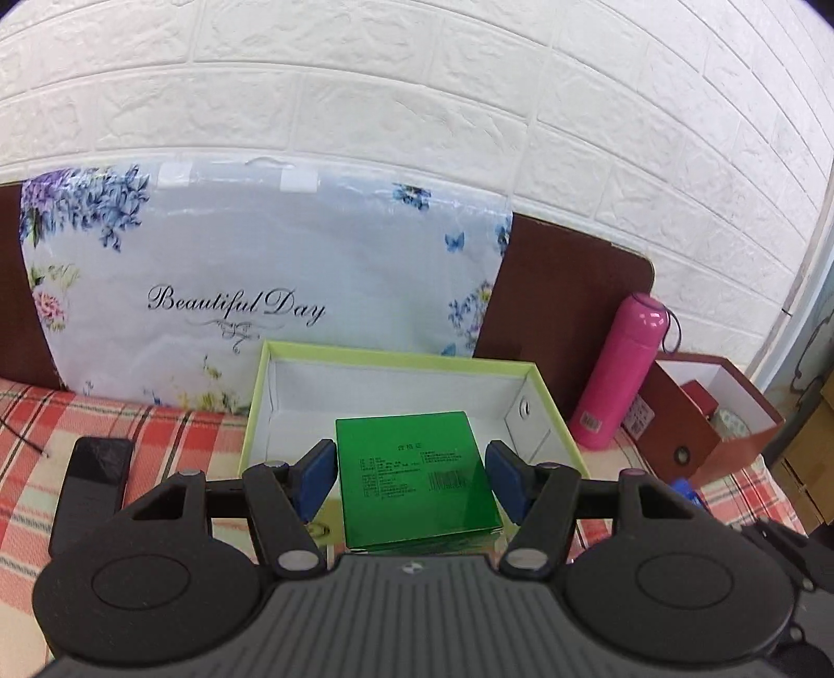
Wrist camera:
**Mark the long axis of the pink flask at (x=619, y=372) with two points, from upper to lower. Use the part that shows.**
(x=651, y=297) and (x=582, y=445)

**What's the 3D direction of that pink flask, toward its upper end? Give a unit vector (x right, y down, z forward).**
[0.17, -0.87, -0.46]

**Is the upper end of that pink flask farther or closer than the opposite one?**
Closer.

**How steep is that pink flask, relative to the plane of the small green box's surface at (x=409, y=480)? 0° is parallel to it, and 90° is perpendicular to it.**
73 deg.

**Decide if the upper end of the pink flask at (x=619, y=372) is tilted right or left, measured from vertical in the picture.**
Right.

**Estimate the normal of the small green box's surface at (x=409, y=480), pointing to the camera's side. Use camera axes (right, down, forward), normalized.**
[0.08, -0.72, -0.69]

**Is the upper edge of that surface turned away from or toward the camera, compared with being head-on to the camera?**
Away from the camera.

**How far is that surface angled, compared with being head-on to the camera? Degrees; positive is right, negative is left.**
4

